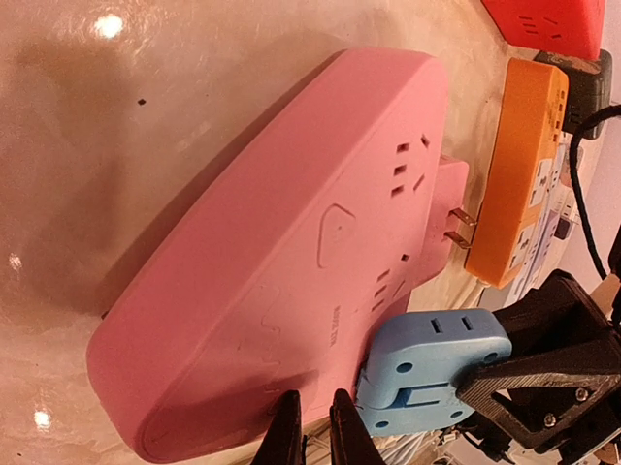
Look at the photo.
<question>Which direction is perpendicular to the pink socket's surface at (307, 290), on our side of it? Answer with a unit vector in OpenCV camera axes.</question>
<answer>(0.72, 0.34, -0.61)</answer>
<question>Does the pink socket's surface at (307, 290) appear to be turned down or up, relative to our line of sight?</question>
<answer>down</answer>
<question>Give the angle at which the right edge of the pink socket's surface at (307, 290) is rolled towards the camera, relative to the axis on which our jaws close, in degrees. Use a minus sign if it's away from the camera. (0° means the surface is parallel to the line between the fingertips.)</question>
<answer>-45</answer>
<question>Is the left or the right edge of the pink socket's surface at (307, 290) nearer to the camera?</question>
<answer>the left edge</answer>
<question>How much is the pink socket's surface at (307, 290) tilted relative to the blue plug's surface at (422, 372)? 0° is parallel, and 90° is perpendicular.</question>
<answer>45°</answer>
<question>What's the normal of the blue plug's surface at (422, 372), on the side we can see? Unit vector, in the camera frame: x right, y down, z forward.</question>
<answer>(0.02, 0.46, -0.89)</answer>
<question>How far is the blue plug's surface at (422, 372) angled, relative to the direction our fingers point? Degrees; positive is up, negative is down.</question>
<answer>-1</answer>
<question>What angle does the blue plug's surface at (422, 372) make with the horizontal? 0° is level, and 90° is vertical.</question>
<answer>35°</answer>
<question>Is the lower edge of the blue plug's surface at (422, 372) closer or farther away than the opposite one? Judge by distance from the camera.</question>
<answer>farther away</answer>
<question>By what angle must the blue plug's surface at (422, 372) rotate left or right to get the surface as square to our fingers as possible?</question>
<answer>turn it 1° left</answer>
